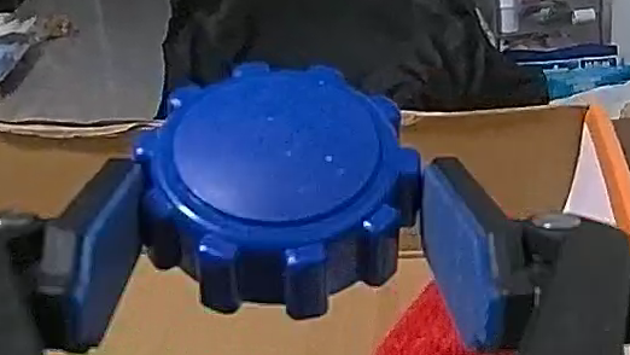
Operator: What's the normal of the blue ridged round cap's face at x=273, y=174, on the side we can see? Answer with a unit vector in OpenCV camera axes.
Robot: (0.05, -0.64, -0.76)
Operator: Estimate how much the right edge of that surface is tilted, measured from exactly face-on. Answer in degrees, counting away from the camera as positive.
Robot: 2
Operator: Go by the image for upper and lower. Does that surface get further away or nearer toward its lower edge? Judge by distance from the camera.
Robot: nearer
